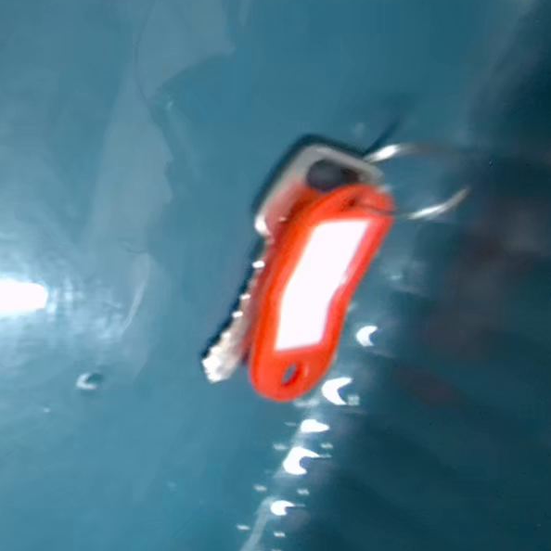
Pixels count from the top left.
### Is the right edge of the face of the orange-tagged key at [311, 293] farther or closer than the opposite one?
farther

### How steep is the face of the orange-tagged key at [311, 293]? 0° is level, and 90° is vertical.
1 degree

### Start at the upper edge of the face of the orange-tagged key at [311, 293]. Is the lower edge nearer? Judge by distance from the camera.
no

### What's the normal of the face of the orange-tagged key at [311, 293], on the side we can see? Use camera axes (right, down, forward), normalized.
[0.67, 0.47, -0.57]

